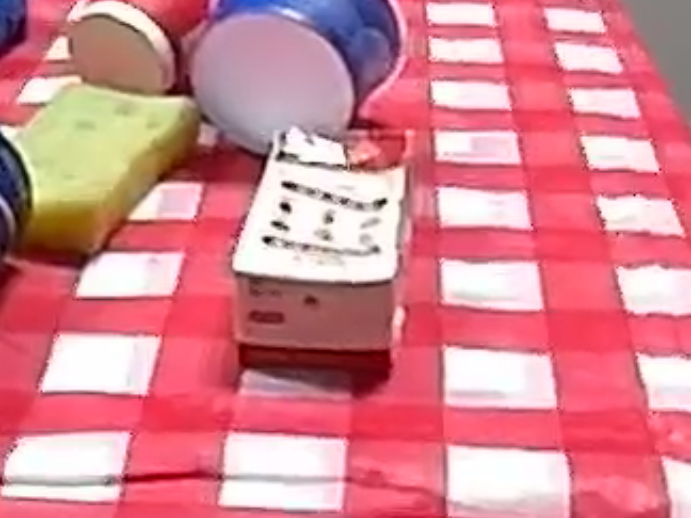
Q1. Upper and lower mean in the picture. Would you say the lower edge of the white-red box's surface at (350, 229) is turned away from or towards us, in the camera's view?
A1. Towards

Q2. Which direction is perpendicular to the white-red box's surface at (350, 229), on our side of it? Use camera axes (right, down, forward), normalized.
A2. (0.06, -0.87, -0.49)

